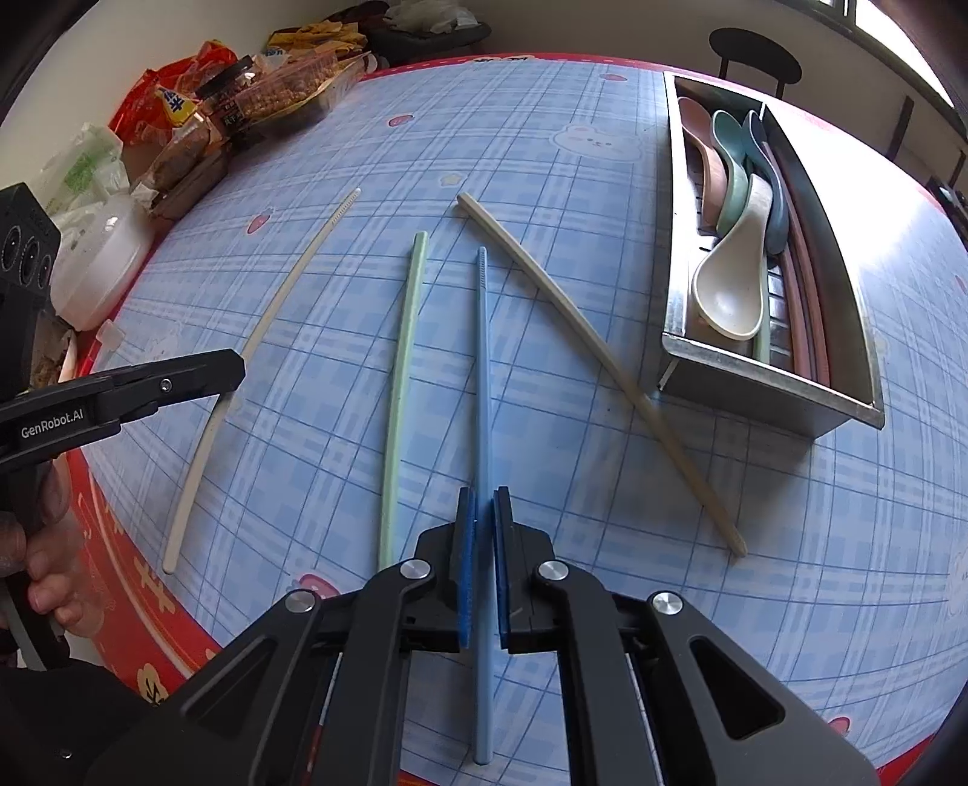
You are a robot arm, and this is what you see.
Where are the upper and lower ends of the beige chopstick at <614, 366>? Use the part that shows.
<459, 194> and <741, 558>

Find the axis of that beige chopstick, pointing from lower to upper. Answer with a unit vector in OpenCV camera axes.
x=-0.48, y=-0.78, z=0.40

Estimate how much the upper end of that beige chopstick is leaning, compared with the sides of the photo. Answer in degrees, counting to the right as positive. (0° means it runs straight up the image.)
-38

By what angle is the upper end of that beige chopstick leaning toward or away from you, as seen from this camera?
Away by 23°.

